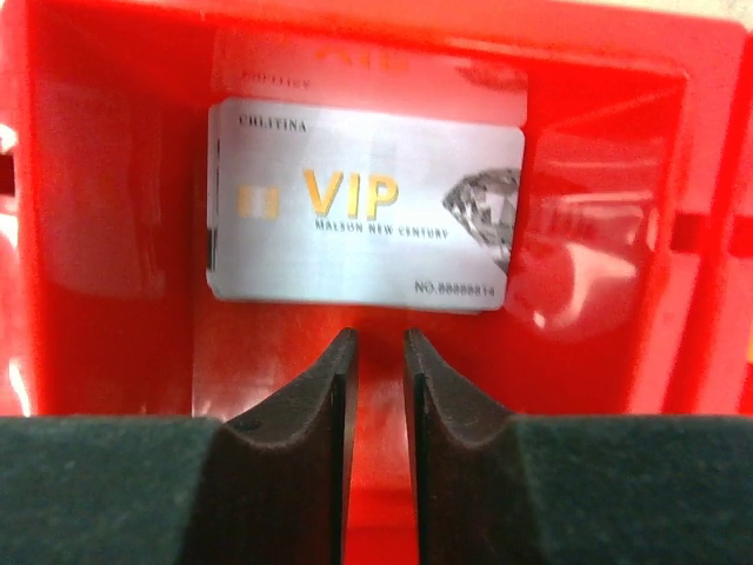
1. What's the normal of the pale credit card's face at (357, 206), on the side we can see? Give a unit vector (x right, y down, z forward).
(0.10, 0.20, -0.97)
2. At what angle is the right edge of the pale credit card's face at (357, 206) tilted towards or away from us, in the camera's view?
away from us by 3 degrees
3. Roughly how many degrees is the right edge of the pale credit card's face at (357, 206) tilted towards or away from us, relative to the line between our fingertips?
away from us by 7 degrees
